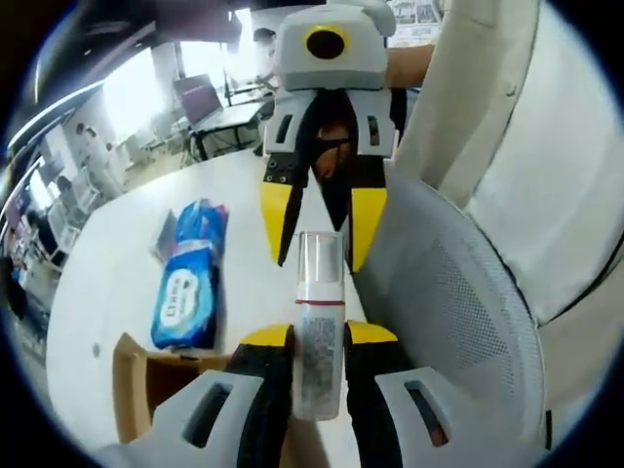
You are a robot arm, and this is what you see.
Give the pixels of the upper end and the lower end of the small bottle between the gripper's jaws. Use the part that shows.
column 322, row 232 and column 316, row 419
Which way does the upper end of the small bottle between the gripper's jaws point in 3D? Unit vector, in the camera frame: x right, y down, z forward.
x=0.04, y=-0.94, z=0.35
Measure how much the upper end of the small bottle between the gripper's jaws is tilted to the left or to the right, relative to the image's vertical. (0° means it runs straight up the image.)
right by 2 degrees
